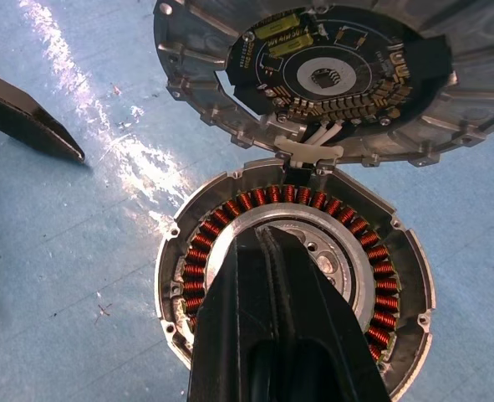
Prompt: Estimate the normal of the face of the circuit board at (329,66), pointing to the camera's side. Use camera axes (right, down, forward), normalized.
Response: (-0.24, 0.92, -0.30)

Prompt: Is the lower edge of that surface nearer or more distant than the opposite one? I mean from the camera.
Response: more distant

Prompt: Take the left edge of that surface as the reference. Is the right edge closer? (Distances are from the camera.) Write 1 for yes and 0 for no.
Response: 1

